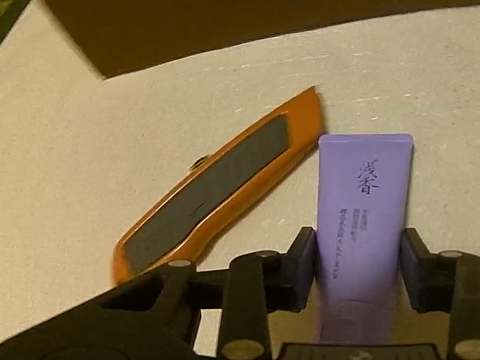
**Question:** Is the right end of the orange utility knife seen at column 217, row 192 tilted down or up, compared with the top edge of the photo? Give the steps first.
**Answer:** Ends: right column 328, row 105; left column 111, row 282
Result: Up

